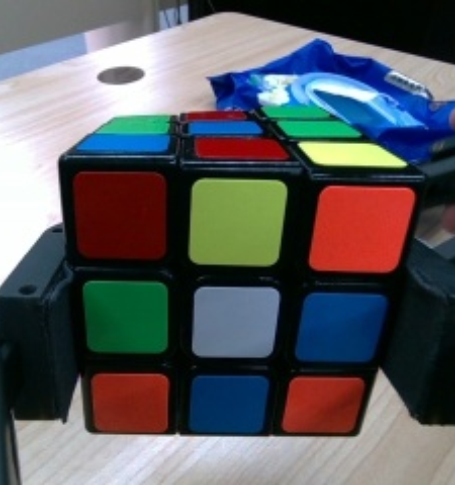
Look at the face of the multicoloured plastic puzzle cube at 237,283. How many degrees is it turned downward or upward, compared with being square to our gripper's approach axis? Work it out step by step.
Normal (right, down, forward): (0.07, 0.37, -0.93)
Fingers: (-0.11, -0.30, 0.95)
Result: 4° down

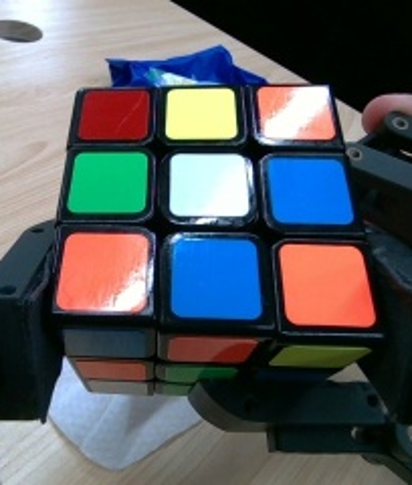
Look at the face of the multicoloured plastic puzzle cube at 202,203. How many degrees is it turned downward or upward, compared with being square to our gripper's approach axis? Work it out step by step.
Normal (right, down, forward): (0.08, -0.45, -0.89)
Fingers: (-0.11, -0.30, 0.95)
Result: 44° up

